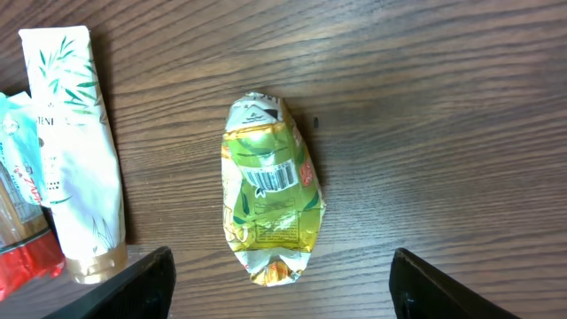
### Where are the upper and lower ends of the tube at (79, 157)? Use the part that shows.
(53, 23) and (103, 280)

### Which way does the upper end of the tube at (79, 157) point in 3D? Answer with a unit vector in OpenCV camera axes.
[0.01, -0.96, -0.29]

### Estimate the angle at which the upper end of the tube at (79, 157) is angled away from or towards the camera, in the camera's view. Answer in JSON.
{"direction": "towards", "degrees": 15}

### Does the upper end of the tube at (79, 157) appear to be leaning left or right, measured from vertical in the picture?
left

